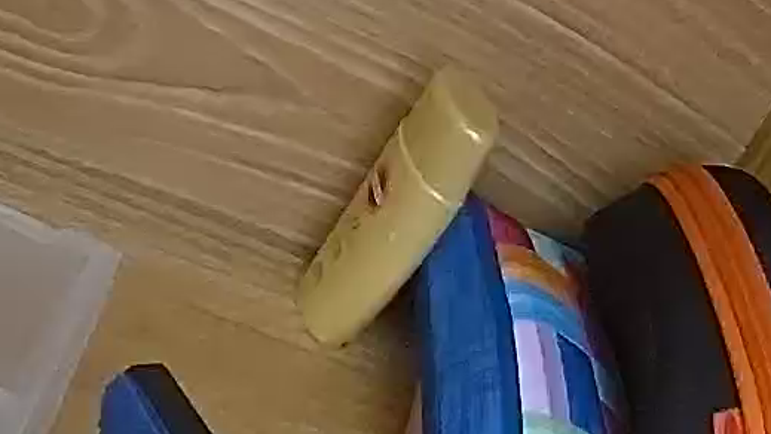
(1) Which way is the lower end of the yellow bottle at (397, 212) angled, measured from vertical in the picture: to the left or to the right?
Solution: to the left
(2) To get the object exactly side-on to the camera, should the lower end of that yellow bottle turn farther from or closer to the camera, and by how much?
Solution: turn it closer to the camera by 29 degrees
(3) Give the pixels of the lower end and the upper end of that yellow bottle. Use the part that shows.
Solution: (310, 336) and (477, 82)
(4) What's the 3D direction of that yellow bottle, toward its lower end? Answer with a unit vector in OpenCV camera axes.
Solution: (-0.51, 0.72, 0.48)
